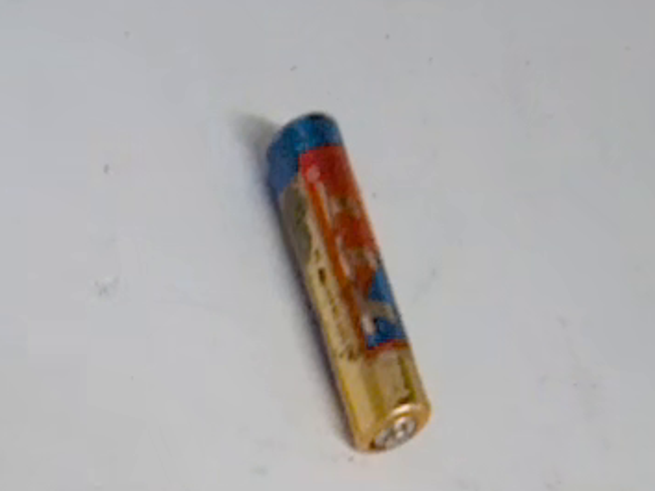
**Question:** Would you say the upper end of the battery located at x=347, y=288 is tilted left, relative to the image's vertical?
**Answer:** yep

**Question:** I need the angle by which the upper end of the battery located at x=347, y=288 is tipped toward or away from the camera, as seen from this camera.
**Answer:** 28 degrees away from the camera

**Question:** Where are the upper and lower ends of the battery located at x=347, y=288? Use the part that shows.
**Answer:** x=291, y=121 and x=398, y=443

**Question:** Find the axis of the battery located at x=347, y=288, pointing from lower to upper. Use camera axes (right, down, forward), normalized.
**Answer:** (-0.35, -0.80, 0.48)

